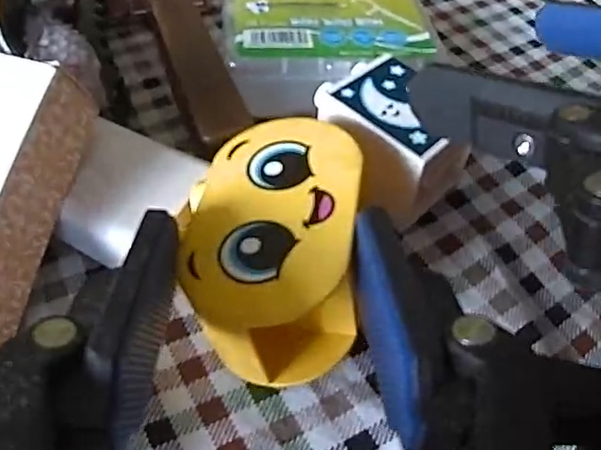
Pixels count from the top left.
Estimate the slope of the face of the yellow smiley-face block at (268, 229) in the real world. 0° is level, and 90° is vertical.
11 deg

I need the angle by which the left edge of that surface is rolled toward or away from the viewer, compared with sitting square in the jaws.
11 deg away

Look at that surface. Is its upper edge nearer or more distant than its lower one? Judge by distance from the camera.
more distant

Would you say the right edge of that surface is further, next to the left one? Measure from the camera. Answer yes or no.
no

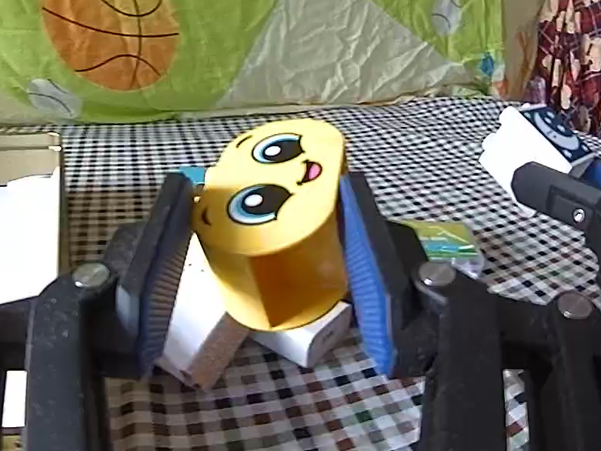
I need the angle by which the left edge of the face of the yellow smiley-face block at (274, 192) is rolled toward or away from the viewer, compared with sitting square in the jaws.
13 deg away

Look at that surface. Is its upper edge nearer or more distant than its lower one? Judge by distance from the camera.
more distant

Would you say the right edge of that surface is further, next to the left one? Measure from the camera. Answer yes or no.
no

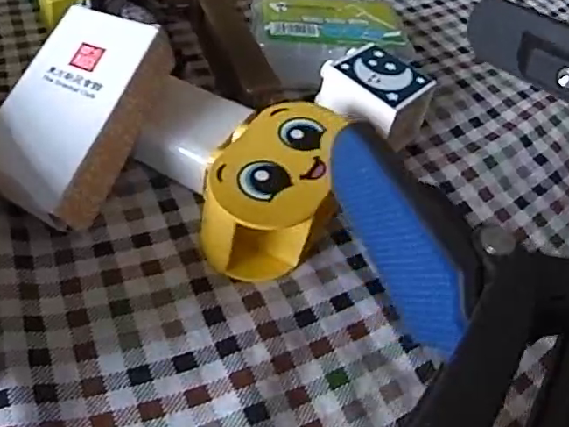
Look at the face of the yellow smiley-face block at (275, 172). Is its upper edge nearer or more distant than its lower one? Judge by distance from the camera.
more distant

